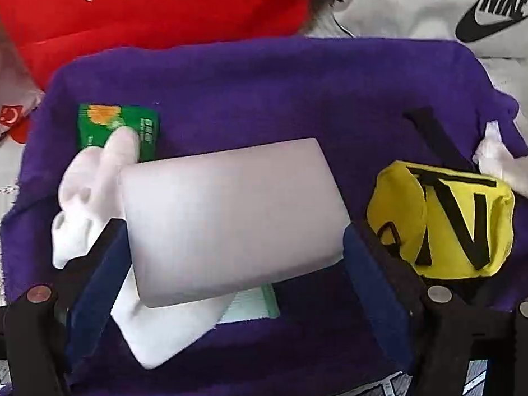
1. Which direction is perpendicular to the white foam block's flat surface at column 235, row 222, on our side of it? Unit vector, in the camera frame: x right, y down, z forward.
x=0.18, y=-0.33, z=-0.93
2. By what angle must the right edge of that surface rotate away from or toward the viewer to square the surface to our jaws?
turn it 6° toward the viewer
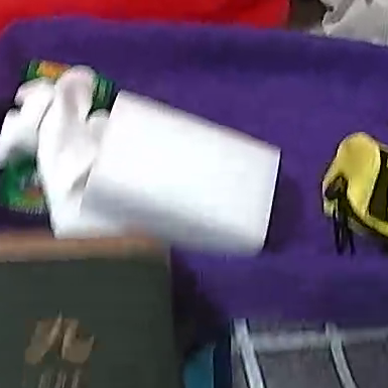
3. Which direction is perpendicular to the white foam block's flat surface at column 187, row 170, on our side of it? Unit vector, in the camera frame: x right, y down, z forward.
x=0.29, y=-0.41, z=-0.86
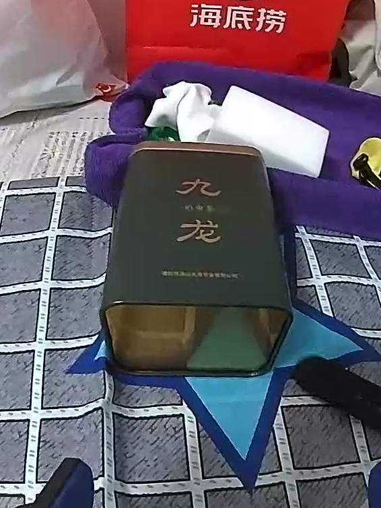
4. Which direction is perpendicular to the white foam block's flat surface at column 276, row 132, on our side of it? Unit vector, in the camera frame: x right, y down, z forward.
x=0.21, y=-0.37, z=-0.91
